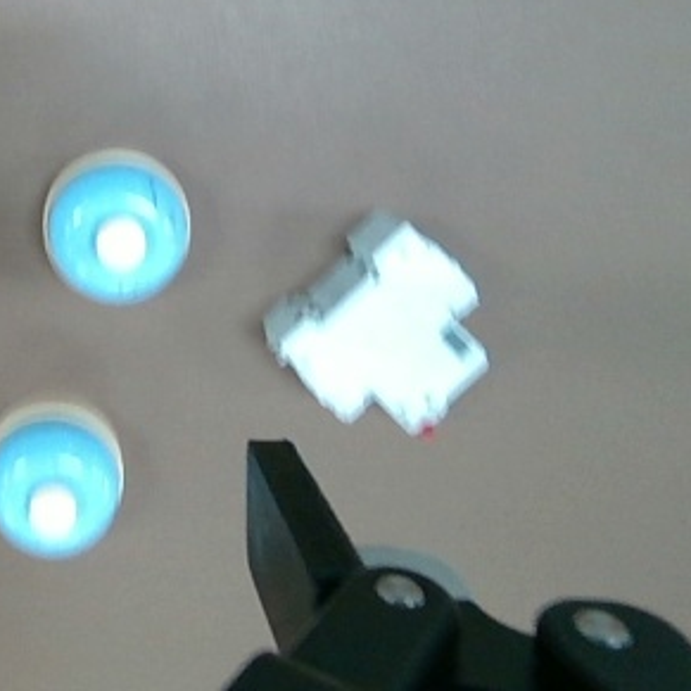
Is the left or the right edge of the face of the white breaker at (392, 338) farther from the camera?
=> Right
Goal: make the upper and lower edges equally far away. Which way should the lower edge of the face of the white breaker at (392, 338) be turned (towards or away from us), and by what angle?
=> Turn it 19 deg towards us
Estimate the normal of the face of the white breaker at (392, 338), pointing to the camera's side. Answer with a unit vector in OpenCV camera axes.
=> x=0.26, y=0.32, z=-0.91
